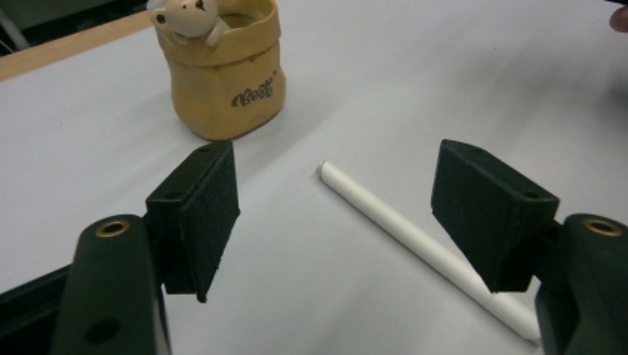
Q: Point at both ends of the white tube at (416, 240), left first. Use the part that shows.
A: (319, 166) and (543, 338)
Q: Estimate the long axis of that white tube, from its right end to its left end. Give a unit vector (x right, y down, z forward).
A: [-0.69, -0.56, 0.46]
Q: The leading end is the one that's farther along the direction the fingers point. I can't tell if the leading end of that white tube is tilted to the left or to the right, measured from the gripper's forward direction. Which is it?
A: left
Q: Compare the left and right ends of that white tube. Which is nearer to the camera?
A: right
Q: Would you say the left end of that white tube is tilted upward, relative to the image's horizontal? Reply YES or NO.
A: YES
